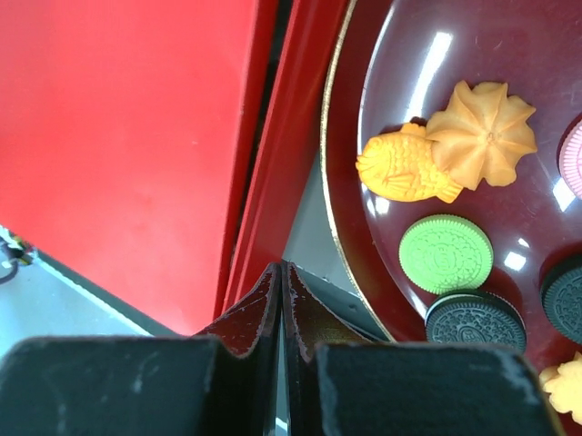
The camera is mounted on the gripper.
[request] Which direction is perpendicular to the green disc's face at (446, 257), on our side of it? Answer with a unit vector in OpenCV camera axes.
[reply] (-0.45, 0.35, -0.82)
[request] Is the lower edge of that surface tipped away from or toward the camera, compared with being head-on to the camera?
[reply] Away
